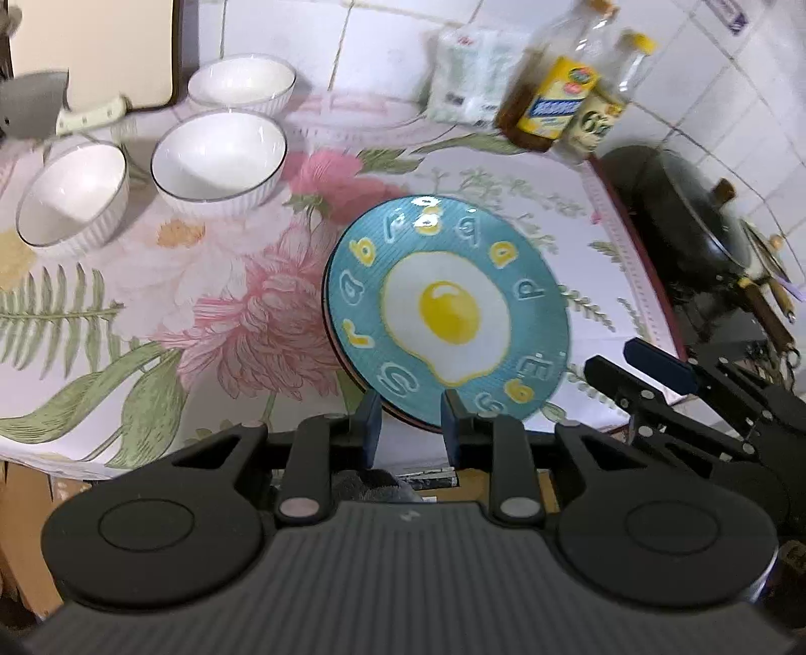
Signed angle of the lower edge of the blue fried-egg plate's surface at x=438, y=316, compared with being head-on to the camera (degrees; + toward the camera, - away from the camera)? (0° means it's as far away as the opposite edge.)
28
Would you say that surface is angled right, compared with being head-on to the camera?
Yes
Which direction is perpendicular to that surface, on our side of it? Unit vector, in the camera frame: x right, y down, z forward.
(0.29, -0.40, -0.87)
